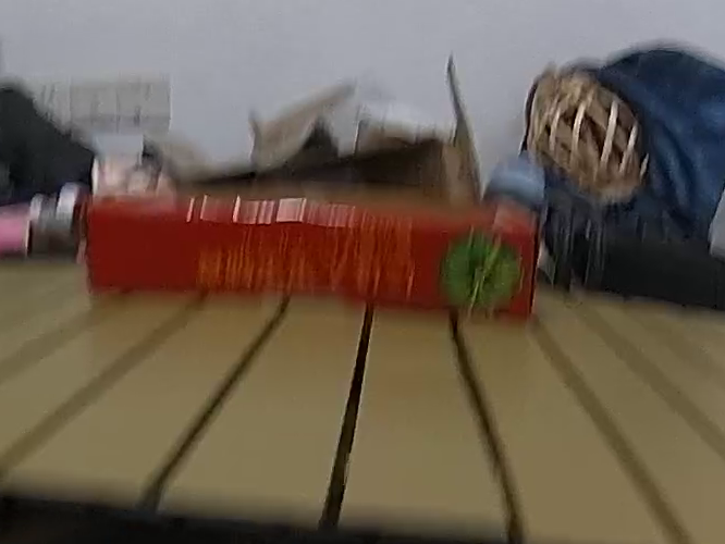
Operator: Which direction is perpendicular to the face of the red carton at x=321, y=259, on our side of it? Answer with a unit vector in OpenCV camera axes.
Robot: x=-0.07, y=0.18, z=-0.98
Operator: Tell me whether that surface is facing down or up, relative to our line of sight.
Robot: Down
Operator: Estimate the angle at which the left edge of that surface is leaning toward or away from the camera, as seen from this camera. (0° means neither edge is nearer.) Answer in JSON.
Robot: {"direction": "away", "degrees": 7}
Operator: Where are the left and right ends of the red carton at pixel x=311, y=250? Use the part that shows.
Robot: x=86, y=237 and x=535, y=278
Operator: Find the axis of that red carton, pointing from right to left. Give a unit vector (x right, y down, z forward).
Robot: x=-0.99, y=-0.09, z=0.05
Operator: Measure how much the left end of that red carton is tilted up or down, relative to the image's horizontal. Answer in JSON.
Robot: {"direction": "up", "degrees": 5}
